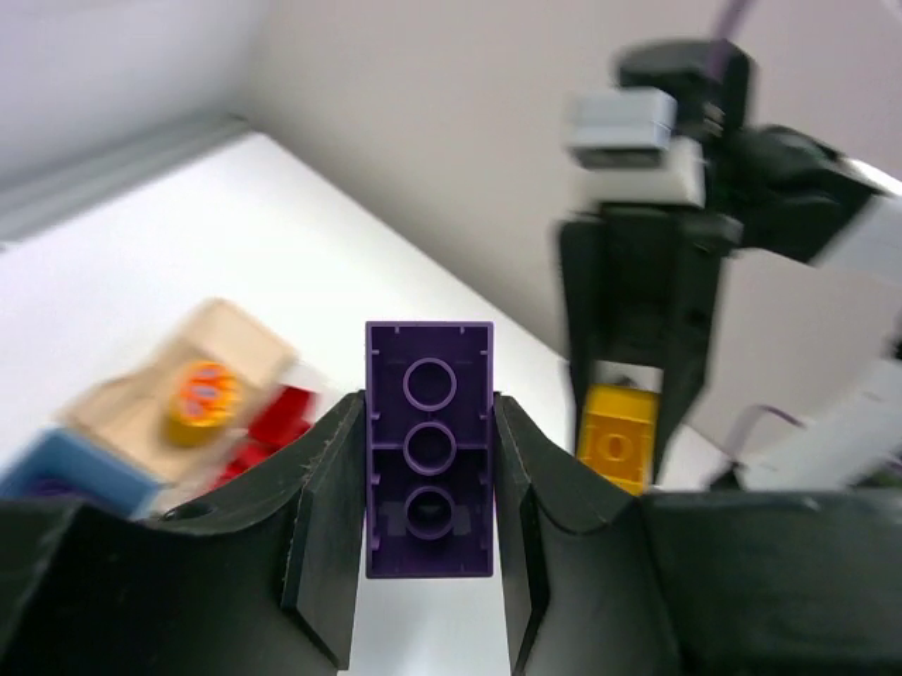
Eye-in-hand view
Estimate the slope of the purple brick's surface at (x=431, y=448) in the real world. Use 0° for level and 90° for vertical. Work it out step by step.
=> Normal (right, down, forward): x=0.04, y=0.00, z=-1.00
Up: x=0.54, y=-0.61, z=-0.58
Result: 53 deg
